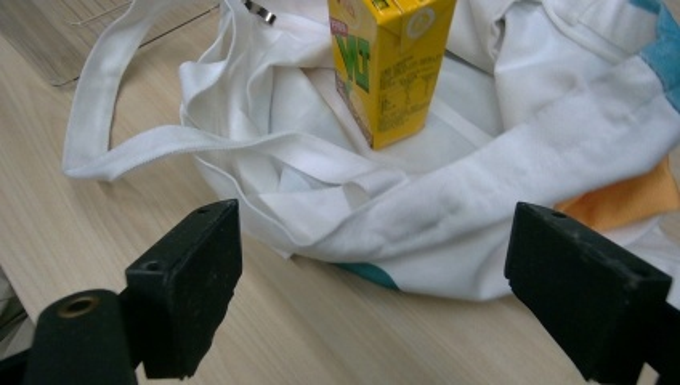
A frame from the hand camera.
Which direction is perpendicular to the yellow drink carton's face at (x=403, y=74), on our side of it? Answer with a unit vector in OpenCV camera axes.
[0.42, 0.81, -0.42]

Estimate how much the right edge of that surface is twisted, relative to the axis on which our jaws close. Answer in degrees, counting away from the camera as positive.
25

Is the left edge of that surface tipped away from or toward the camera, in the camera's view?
Toward.

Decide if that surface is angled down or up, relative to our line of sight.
Down.

